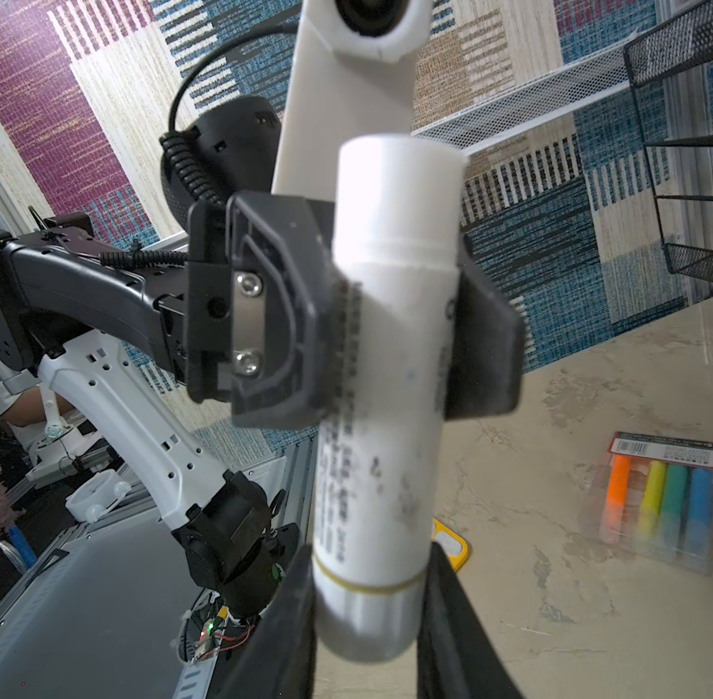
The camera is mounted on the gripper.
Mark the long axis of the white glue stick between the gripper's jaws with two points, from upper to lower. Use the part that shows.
(406, 135) and (366, 662)
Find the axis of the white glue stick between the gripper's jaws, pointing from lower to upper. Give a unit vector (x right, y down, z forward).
(0.07, -0.98, -0.16)
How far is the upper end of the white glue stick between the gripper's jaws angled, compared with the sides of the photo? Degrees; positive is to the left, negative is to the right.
-4
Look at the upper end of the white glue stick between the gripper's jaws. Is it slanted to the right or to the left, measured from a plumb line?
right
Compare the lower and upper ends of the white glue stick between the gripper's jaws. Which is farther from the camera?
lower
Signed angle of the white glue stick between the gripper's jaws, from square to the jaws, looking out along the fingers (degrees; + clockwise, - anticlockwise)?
4
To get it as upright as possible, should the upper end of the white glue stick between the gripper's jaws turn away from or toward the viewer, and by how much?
turn it toward the viewer by 8°
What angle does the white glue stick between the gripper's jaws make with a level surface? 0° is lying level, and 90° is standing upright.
62°
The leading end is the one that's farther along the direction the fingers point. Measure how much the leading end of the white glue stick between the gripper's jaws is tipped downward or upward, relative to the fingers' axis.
up by 72°
